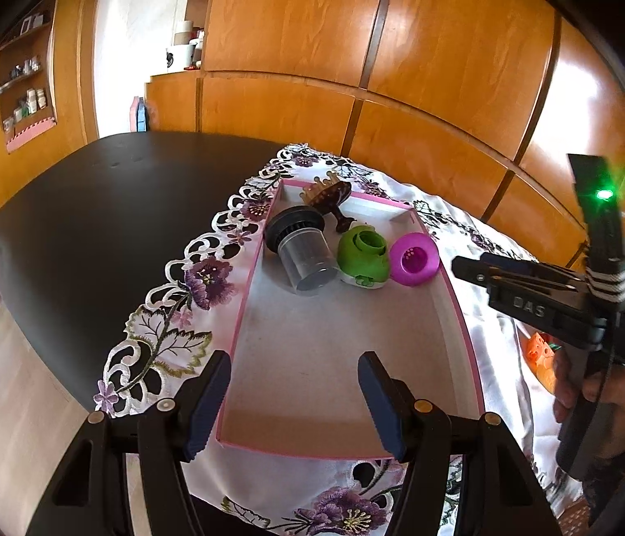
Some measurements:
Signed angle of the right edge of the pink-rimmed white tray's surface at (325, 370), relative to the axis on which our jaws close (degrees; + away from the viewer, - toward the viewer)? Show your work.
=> Normal (right, down, forward): x=0.20, y=-0.69, z=-0.69
Line between the fingertips: x=1.00, y=0.01, z=0.09
Result: 7
